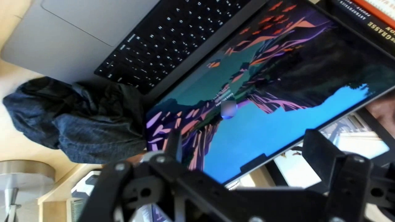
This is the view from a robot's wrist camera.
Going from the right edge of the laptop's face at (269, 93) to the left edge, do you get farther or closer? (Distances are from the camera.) Farther
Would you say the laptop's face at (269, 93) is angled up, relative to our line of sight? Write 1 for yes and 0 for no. 1
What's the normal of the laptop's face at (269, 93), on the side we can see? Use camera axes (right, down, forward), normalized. x=-0.63, y=-0.44, z=-0.64
